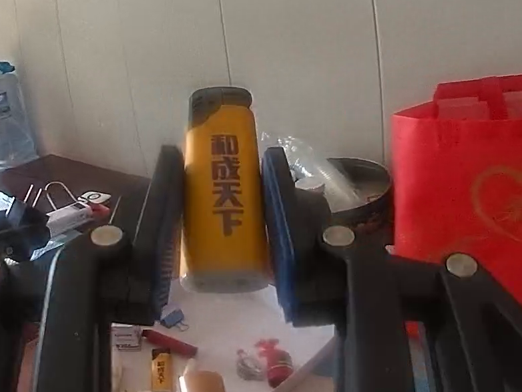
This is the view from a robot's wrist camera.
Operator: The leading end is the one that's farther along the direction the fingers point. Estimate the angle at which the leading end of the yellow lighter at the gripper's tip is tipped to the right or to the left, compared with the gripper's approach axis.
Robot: 0 degrees
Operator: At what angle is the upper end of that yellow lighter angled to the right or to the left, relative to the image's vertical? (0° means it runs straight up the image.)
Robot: 0 degrees
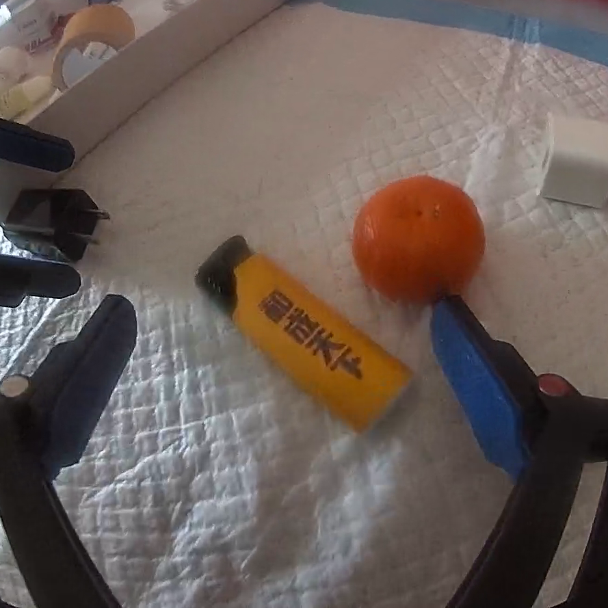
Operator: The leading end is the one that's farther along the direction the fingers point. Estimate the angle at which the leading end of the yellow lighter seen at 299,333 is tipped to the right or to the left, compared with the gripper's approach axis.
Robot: 46 degrees left
